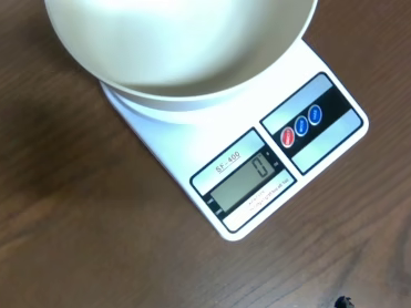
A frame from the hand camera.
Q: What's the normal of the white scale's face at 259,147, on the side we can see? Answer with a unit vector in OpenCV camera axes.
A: (0.13, -0.18, -0.98)
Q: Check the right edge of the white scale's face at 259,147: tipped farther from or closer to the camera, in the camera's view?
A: Farther
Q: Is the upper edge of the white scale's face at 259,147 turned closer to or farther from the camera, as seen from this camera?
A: Farther
